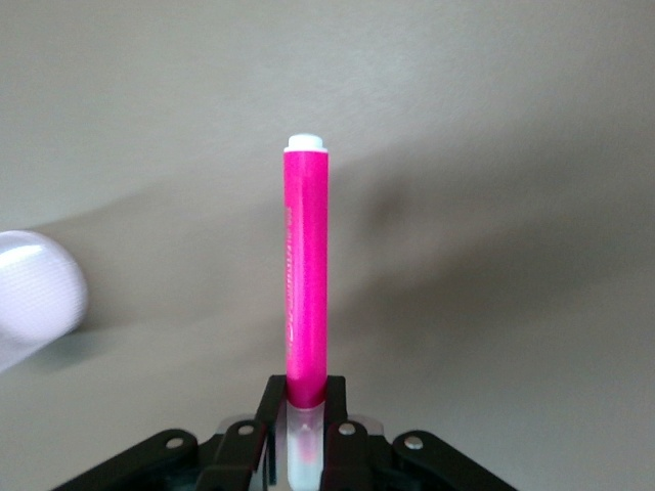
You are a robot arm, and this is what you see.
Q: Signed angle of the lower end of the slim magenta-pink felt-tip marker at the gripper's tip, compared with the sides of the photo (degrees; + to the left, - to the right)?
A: 0
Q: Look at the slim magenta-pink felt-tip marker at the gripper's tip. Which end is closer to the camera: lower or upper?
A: Upper.
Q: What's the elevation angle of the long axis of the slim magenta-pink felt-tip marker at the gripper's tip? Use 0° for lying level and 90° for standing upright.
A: 6 deg.
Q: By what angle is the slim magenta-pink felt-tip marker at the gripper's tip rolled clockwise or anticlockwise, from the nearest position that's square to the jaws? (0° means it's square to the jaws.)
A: Clockwise by 2 deg.
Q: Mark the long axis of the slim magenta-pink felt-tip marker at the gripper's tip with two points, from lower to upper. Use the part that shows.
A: (307, 408) and (306, 134)
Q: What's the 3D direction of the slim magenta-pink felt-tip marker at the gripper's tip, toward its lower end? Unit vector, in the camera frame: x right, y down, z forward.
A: x=-0.01, y=0.98, z=0.20
